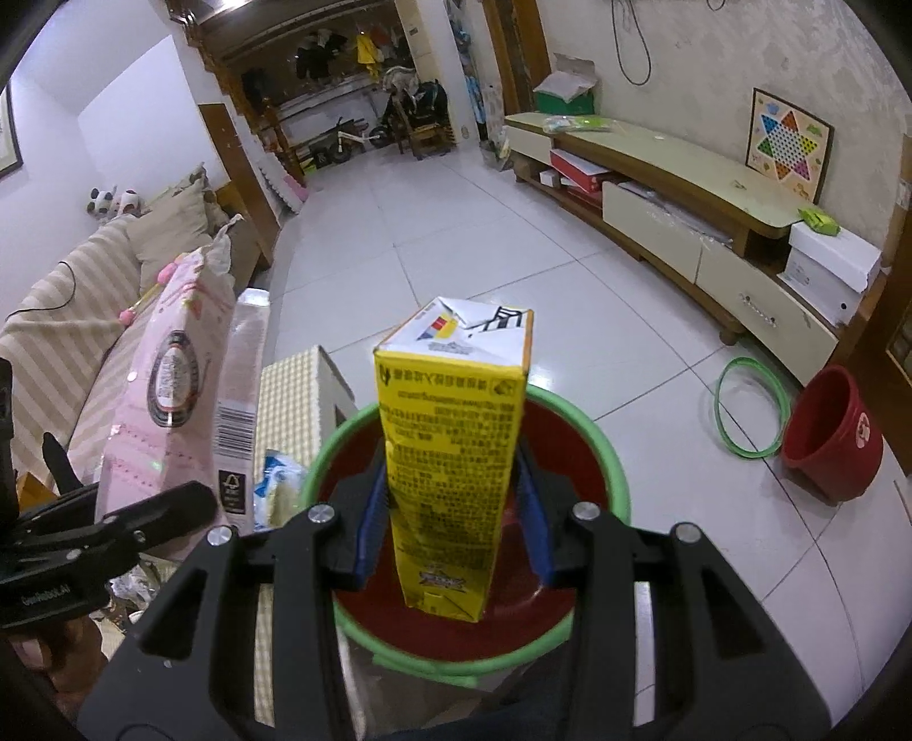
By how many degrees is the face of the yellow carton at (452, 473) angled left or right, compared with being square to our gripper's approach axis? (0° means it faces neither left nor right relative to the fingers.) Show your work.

Normal (right, down, forward): [-0.18, 0.43, -0.88]
Fingers: [-0.01, -0.29, 0.96]
Result: left by 11°

